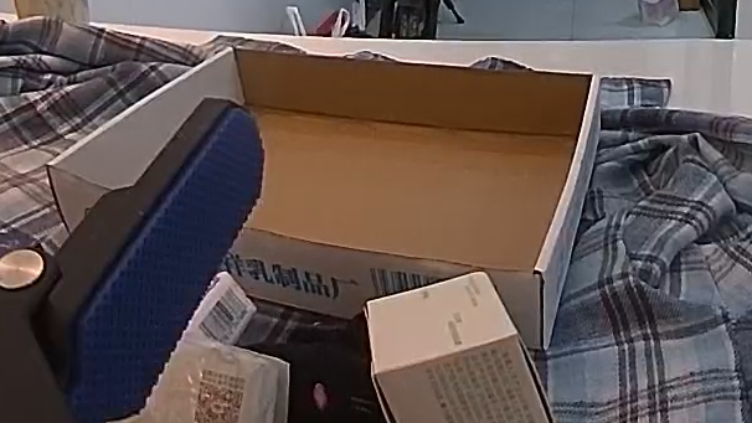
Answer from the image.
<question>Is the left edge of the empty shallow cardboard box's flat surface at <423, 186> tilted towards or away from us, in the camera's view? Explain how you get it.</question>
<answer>Normal (right, down, forward): [-0.12, -0.83, -0.54]
Result: away</answer>
